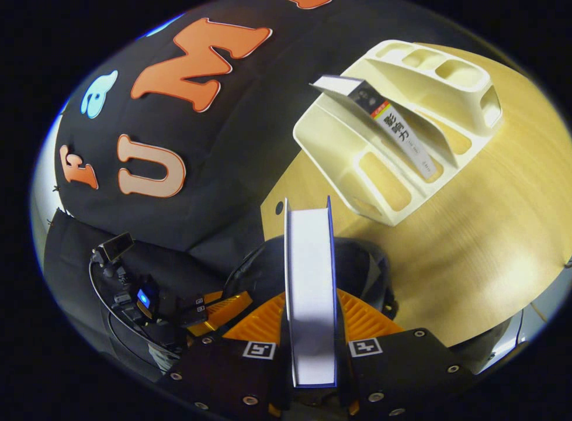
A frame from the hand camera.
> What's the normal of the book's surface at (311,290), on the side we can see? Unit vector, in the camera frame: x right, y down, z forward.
(-0.17, -0.43, -0.89)
